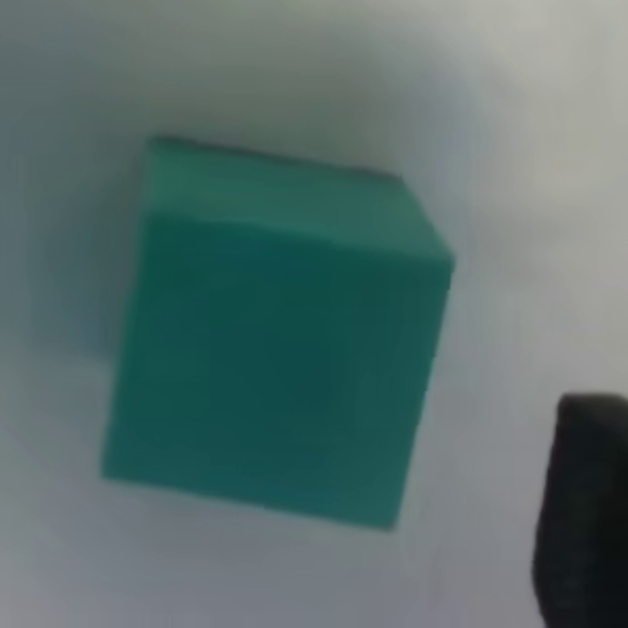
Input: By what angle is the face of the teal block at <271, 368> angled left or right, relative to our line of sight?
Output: 2 degrees right
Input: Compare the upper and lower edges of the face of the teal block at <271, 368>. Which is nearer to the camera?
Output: The upper edge
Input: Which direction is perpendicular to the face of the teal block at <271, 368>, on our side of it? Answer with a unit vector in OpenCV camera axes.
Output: x=0.07, y=0.35, z=-0.93
